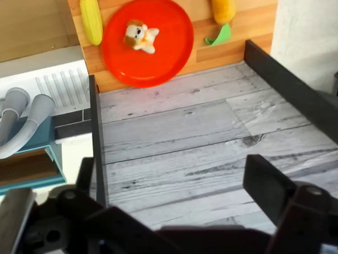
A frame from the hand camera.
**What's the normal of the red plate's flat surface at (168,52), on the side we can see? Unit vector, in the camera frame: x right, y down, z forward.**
[0.24, 0.54, -0.81]

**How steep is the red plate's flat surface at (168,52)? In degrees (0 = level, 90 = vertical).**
2°.

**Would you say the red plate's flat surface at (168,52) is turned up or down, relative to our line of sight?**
Down.

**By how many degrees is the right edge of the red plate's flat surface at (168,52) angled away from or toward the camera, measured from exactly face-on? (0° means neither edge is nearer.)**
Away from the camera by 15°.

